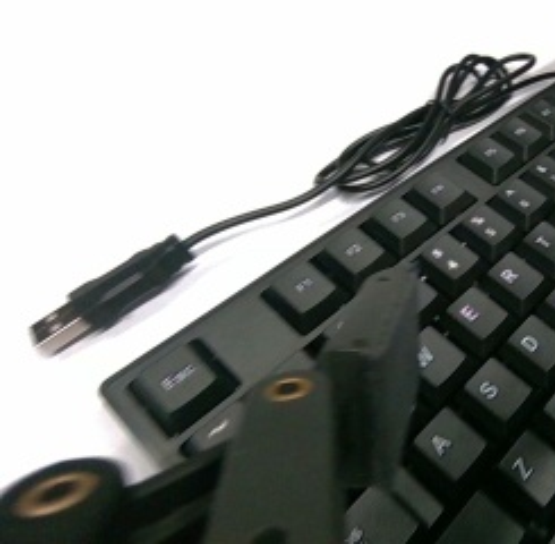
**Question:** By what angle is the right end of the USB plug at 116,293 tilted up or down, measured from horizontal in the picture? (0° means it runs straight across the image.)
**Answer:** 33 degrees up

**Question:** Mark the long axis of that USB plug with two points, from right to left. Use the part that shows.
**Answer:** 185,248 and 33,345

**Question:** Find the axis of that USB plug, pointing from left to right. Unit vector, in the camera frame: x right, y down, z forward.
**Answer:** (0.77, -0.61, 0.18)

